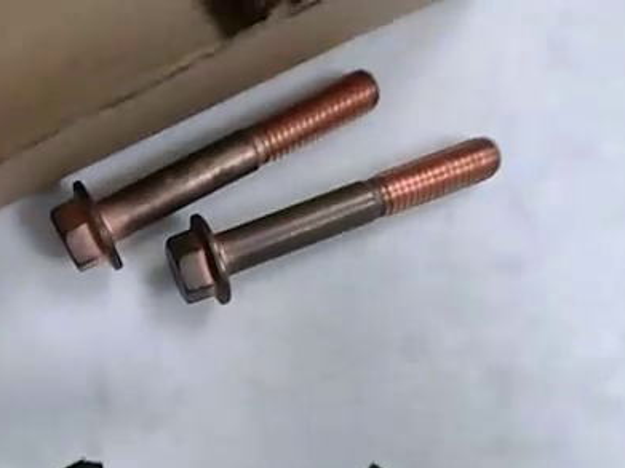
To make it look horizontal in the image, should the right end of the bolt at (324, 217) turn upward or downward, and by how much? turn it 21 degrees down
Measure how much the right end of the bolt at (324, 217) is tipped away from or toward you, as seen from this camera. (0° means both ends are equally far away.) 20 degrees away
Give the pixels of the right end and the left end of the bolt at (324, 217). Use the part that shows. (499, 152) and (172, 274)
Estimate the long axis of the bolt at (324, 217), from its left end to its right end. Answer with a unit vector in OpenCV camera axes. (0.90, -0.32, 0.31)
